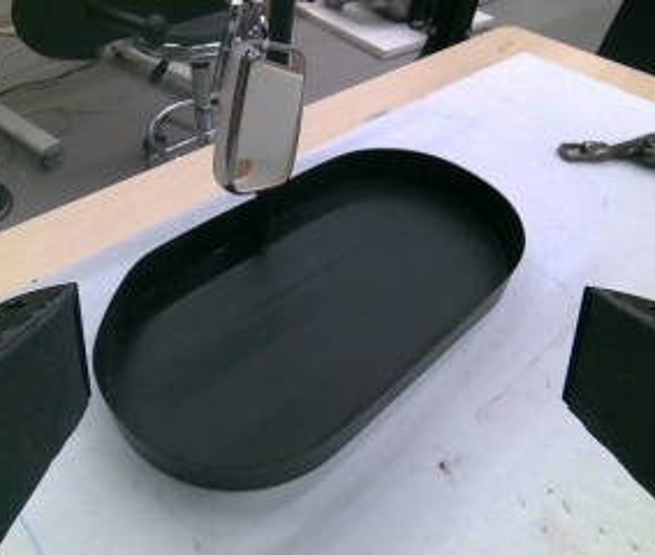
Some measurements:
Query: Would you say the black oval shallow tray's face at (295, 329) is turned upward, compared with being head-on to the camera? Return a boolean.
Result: True
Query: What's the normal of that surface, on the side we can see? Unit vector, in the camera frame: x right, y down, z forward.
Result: [0.13, -0.67, -0.74]
